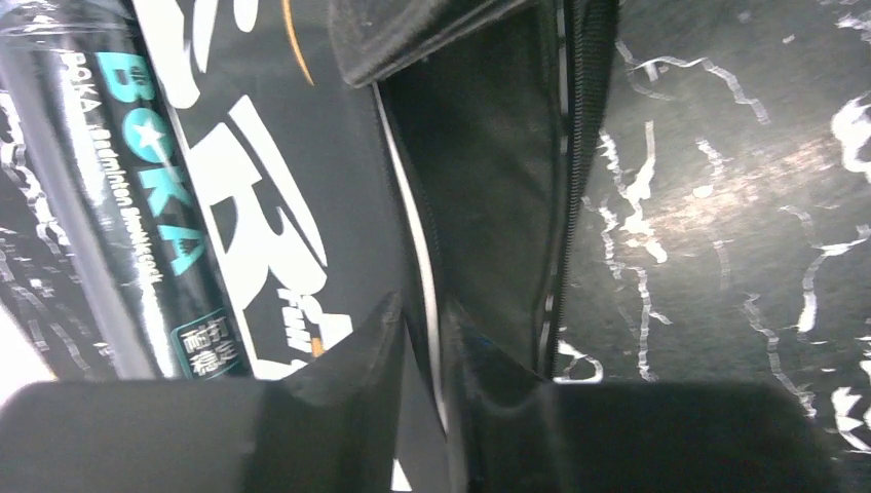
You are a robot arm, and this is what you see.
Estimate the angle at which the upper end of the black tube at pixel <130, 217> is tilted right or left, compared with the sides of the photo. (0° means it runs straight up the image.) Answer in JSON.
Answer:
{"direction": "left", "degrees": 20}
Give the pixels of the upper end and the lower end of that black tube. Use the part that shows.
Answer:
<52, 0> and <195, 396>
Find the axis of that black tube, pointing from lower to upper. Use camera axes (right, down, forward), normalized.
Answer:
(-0.20, -0.96, -0.21)
